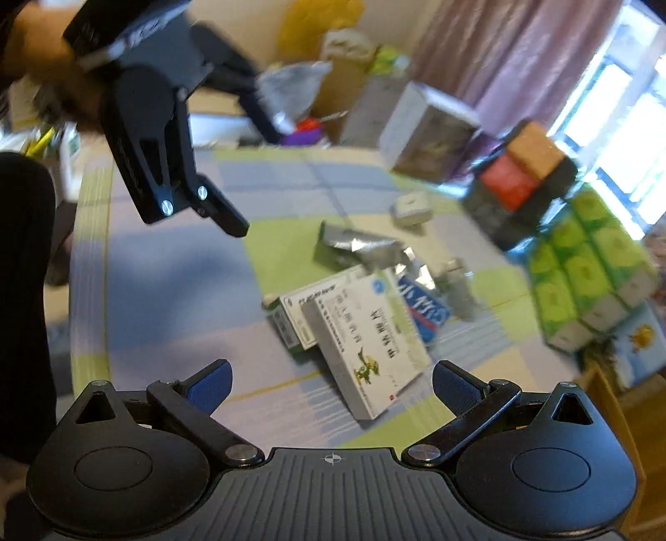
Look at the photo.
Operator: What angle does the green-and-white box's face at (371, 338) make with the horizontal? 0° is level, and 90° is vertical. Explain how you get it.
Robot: Normal (right, down, forward): (0.55, -0.35, -0.76)
Up: (0.35, -0.64, -0.68)
Result: 21 degrees
